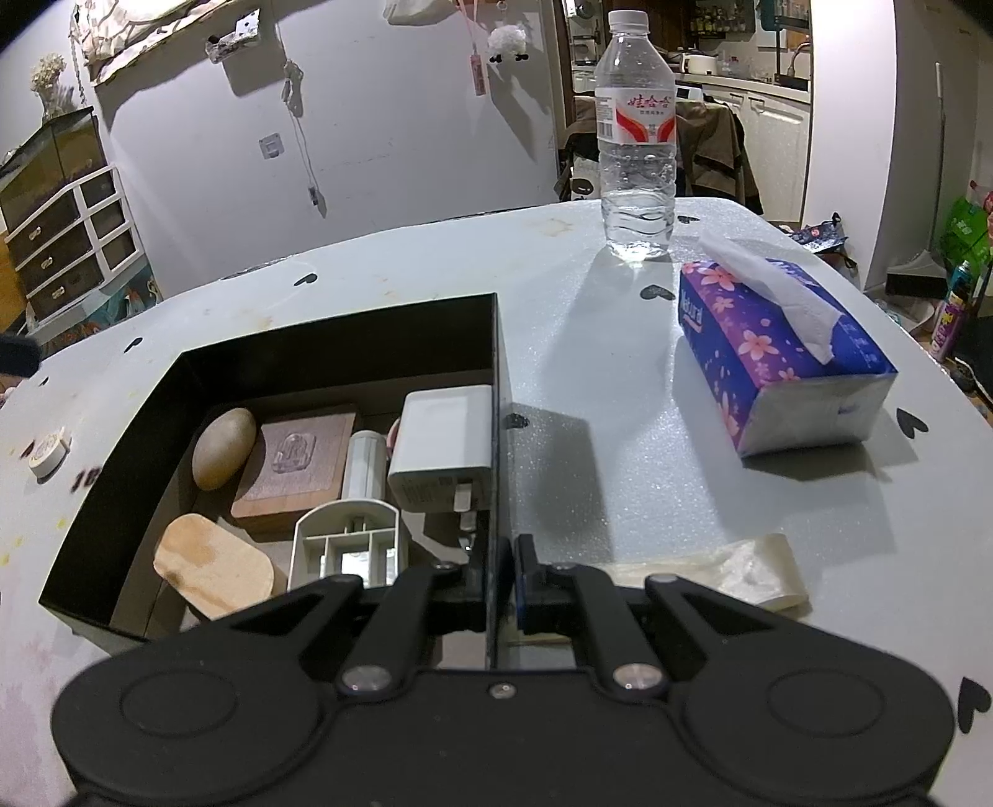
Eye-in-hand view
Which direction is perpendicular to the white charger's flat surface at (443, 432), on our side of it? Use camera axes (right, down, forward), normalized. [-0.13, -0.74, -0.66]
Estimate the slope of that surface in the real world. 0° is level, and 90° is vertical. 1°
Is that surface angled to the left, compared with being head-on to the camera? yes
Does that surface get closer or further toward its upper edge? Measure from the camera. further
